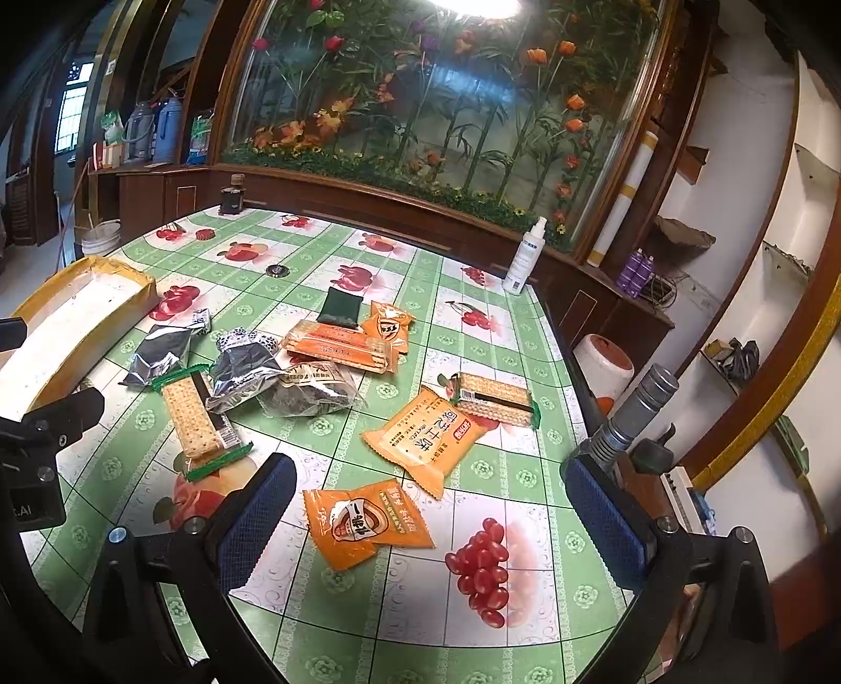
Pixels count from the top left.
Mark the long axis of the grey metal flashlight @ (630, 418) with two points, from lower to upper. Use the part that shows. (589, 463) and (668, 370)
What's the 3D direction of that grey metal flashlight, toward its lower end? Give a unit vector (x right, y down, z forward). [-0.32, 0.80, 0.51]
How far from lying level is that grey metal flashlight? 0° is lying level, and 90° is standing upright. 86 degrees
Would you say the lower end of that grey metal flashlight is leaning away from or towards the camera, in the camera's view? Away
